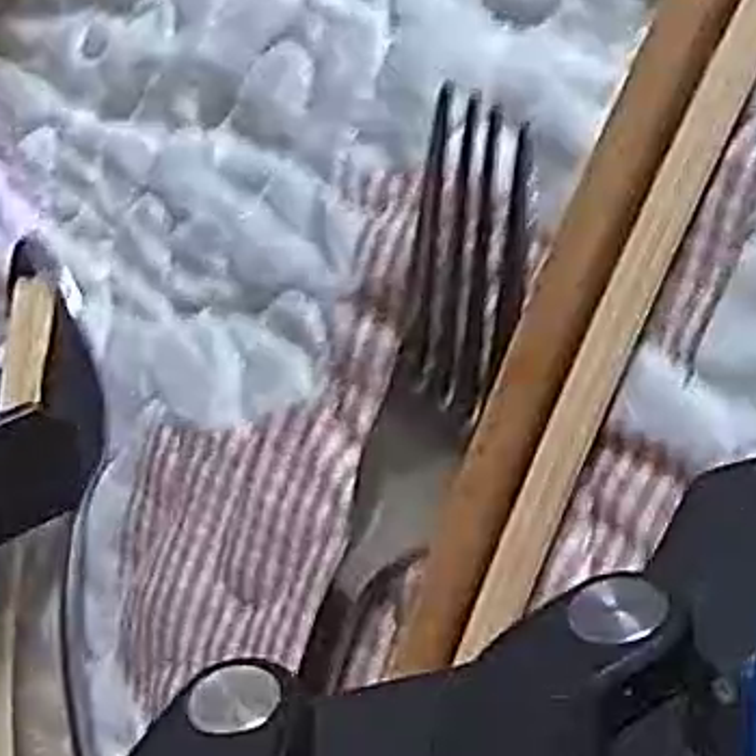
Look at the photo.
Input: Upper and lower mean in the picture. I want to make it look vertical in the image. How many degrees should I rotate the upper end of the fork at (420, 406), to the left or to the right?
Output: Turn it 17 degrees left
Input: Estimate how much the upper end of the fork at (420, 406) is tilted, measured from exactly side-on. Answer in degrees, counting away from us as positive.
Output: -9
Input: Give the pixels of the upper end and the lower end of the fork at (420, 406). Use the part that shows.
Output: (519, 111) and (343, 704)
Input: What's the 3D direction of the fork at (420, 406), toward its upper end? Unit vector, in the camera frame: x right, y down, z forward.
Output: x=0.32, y=-0.94, z=-0.14
